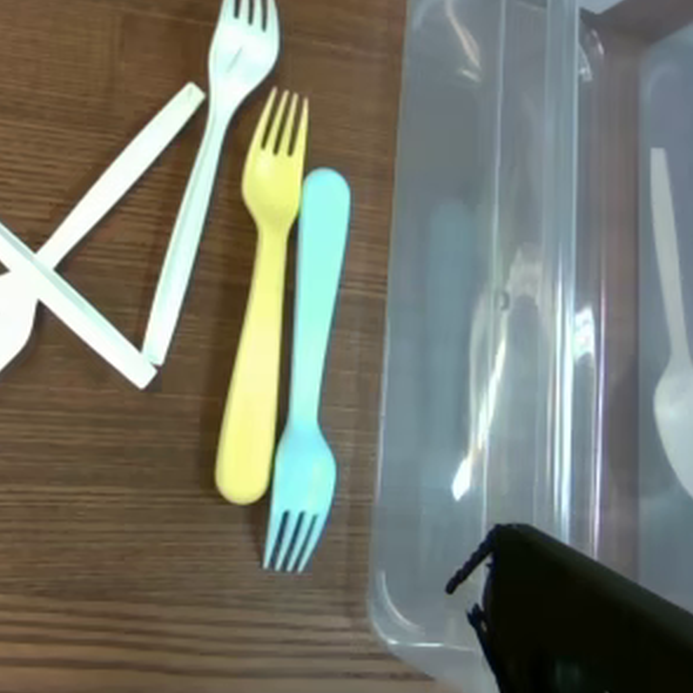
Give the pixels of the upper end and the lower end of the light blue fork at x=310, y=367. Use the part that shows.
x=327, y=170 and x=292, y=572

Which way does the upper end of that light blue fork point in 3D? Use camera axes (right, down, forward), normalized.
(0.08, -0.98, 0.19)

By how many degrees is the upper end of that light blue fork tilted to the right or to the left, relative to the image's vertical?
Right by 5°

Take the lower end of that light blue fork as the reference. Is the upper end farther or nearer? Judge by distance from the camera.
Farther

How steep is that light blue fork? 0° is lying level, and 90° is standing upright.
2°

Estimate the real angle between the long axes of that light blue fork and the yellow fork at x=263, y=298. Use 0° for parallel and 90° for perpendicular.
1°

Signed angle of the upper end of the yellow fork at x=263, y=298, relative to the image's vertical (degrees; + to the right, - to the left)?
6

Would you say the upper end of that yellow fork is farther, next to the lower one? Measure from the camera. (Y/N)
Y

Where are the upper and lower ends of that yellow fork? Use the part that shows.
x=284, y=91 and x=242, y=504

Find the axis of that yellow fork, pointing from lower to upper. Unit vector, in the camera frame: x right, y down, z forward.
(0.08, -0.98, 0.17)

